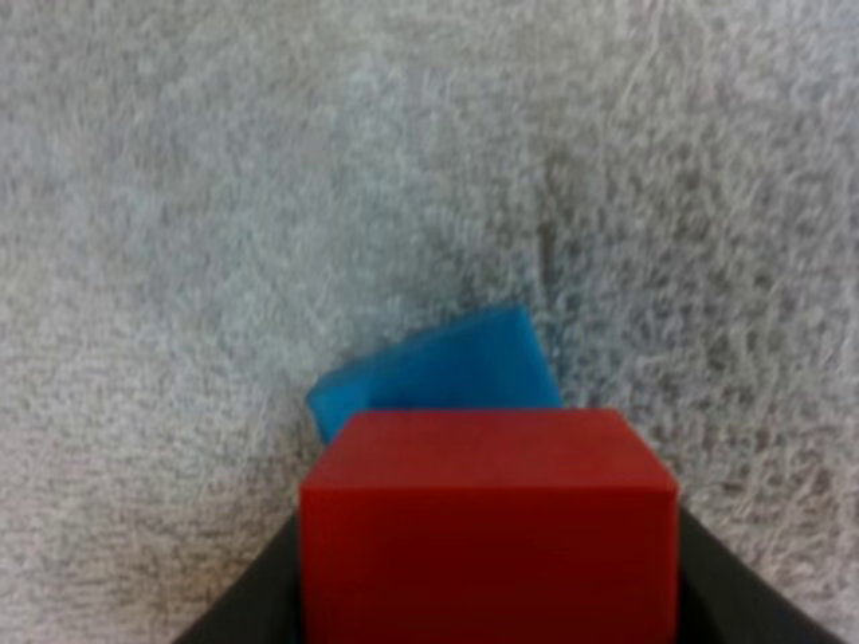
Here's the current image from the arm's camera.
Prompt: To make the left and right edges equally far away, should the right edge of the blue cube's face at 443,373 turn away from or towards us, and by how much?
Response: Turn it 5 degrees towards us

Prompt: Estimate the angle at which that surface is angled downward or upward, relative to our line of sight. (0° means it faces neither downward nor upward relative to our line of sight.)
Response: 6 degrees downward

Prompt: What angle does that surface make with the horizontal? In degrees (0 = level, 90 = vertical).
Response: 1 degree

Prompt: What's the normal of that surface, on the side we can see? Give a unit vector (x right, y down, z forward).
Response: [0.06, 0.05, -1.00]

